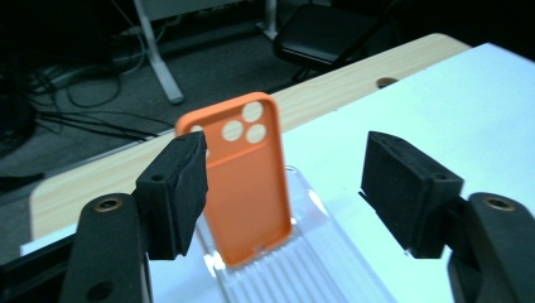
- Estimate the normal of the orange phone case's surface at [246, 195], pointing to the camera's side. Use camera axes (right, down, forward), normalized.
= x=0.41, y=0.37, z=-0.84
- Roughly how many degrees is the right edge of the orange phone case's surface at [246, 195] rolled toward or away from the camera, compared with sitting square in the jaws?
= 24° away.
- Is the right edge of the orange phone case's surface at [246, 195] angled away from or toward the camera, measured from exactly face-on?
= Away.
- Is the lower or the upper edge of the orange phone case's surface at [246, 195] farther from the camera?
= Lower.
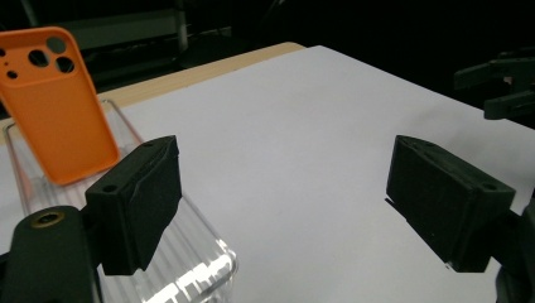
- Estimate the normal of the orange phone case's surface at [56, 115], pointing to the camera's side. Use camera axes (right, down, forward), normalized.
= x=0.62, y=0.24, z=-0.75
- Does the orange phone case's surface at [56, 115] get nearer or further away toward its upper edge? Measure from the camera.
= Nearer.
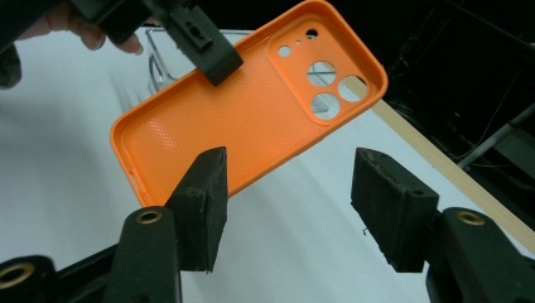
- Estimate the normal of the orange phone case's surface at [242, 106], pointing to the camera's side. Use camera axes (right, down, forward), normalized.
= x=-0.06, y=-0.16, z=-0.99
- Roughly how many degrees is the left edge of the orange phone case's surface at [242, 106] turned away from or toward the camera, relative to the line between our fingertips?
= 4° away.
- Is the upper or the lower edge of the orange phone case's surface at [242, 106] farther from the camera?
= Upper.
